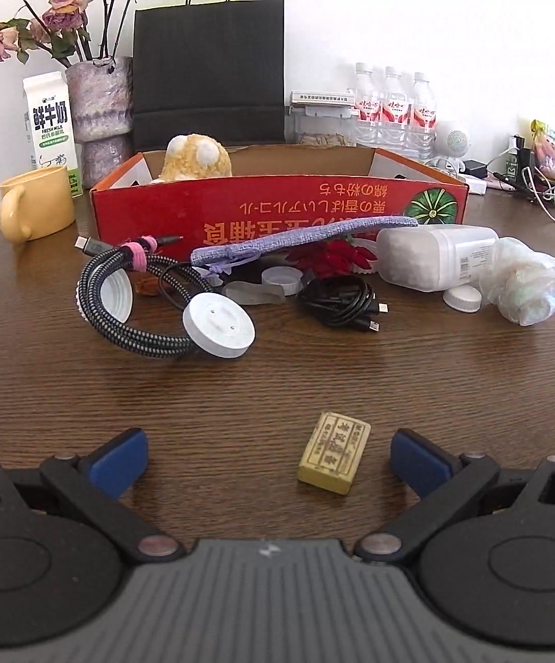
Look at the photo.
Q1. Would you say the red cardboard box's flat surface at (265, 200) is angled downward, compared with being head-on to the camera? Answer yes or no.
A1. Yes.

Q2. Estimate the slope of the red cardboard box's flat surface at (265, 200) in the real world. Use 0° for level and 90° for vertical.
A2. 88°.

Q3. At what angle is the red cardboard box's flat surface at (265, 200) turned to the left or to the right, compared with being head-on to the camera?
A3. 8° to the right.

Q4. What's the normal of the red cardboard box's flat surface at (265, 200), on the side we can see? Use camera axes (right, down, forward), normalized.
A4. x=0.16, y=0.60, z=-0.79

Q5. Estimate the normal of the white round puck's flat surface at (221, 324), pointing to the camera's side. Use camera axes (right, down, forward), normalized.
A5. x=0.55, y=-0.63, z=-0.54

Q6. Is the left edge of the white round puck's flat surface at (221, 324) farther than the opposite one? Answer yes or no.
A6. No.

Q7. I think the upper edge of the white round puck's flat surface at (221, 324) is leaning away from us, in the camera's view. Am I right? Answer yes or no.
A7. Yes.

